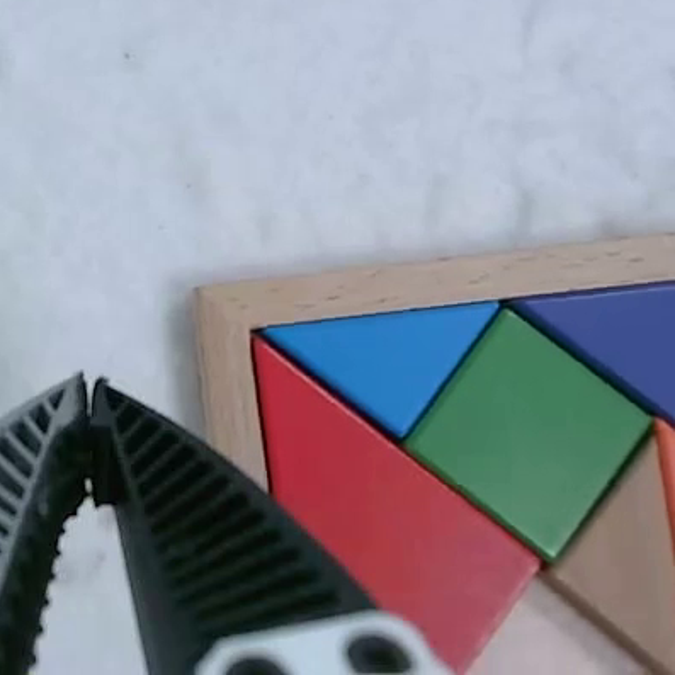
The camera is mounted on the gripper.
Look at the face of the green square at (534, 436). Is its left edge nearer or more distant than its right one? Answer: Nearer
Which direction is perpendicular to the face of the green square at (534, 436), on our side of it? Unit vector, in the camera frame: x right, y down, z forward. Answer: (0.24, -0.06, -0.97)
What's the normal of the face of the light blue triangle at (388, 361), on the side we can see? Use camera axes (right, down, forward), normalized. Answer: (0.24, -0.09, -0.97)
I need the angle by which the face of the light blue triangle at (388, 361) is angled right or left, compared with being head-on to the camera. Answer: Right by 18 degrees
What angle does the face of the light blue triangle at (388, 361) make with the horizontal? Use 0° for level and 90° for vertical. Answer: 1 degree
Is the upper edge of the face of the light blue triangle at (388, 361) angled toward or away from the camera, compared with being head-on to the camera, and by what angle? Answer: Away from the camera by 4 degrees
